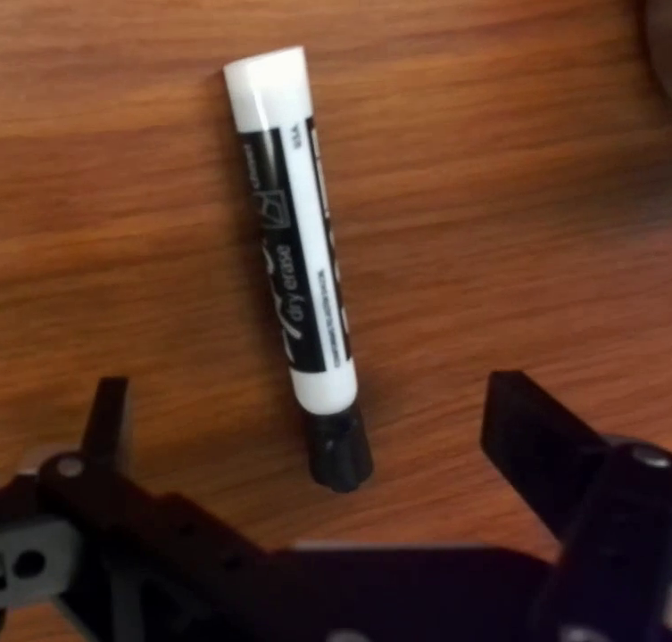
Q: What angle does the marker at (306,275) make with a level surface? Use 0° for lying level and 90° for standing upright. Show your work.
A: Ends: lower (347,491); upper (264,53)
Axis, upper to lower (right, down, forward): [0.16, 0.91, 0.39]
Up: [0.38, 0.33, -0.86]
Result: 1°.
